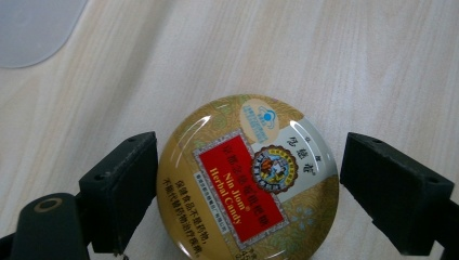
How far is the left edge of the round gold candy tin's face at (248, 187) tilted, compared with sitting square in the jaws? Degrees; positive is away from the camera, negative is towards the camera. 0
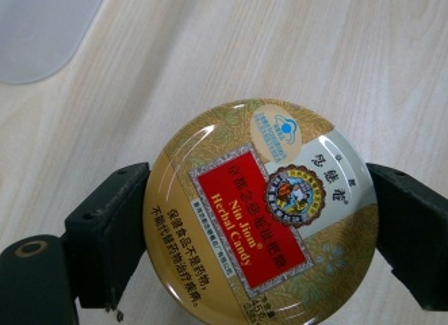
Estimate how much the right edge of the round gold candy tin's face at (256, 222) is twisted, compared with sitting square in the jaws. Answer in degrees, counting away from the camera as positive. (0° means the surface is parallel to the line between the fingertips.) -2
